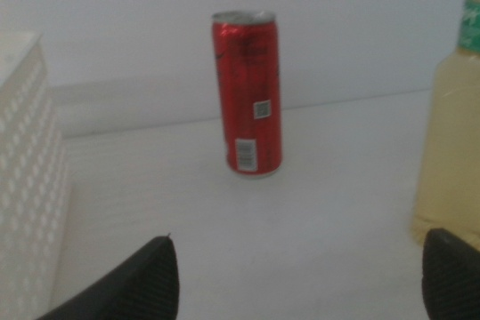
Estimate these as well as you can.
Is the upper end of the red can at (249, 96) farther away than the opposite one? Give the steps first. Ends: upper (244, 10); lower (254, 176)
Axis, lower to upper (right, down, forward): (-0.07, -0.81, -0.58)
Result: no
